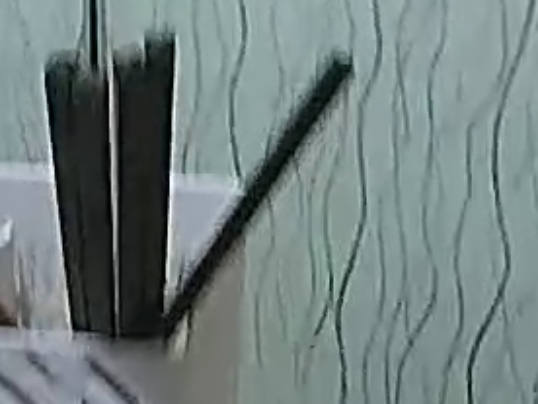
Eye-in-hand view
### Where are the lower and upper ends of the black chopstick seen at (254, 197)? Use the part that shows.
(161, 336) and (347, 58)

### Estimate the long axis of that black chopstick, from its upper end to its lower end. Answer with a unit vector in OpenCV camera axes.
[-0.48, 0.70, 0.53]

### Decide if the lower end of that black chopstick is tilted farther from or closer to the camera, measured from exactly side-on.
farther from the camera

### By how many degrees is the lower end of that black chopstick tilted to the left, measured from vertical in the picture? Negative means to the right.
34

